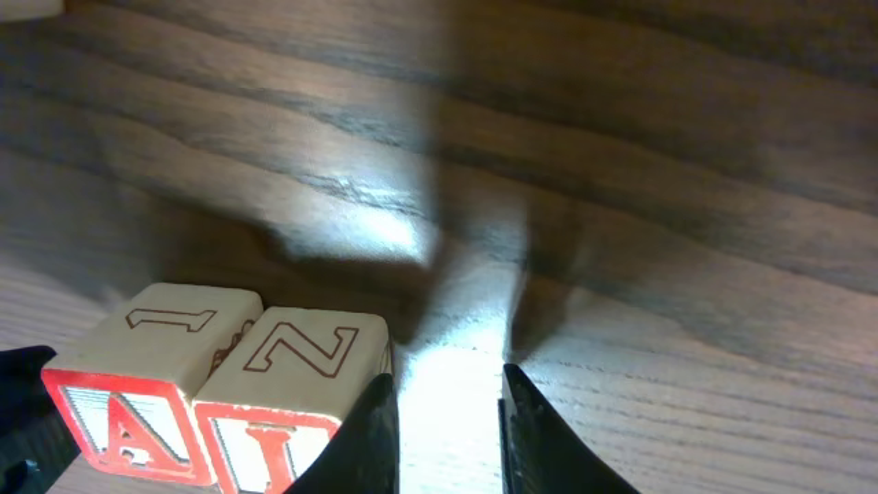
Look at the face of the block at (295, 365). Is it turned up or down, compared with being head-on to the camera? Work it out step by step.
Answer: Normal (right, down, forward): [0.01, -0.88, -0.47]
Result: up
